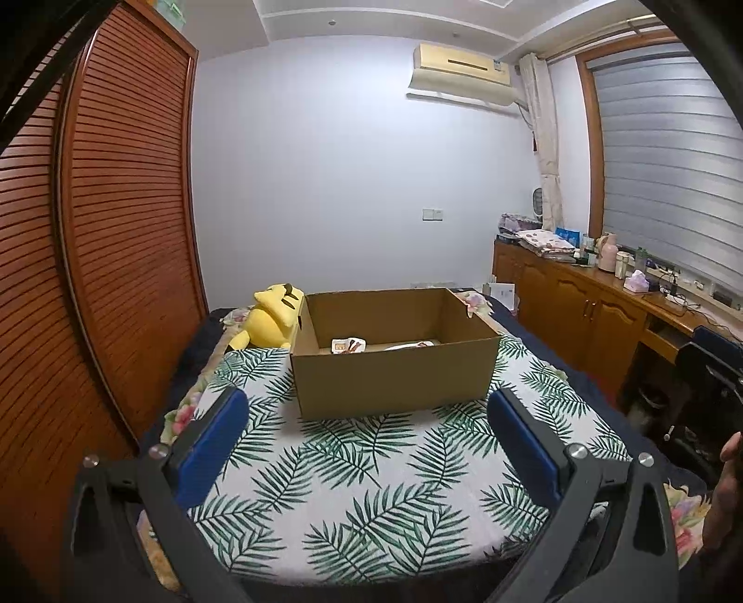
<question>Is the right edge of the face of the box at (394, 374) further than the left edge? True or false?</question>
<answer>True.</answer>
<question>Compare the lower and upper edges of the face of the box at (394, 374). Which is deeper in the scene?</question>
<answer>The lower edge.</answer>
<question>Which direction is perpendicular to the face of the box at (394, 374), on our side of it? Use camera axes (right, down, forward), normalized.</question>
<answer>[0.15, 0.40, -0.90]</answer>
